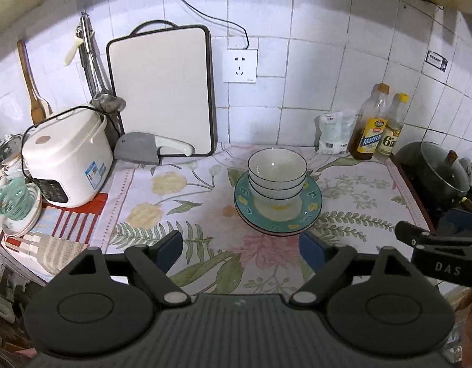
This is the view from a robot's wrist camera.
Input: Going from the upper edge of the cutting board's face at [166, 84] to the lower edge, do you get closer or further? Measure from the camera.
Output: Further
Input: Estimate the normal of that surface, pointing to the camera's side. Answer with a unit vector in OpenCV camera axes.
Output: [0.00, 0.65, -0.76]
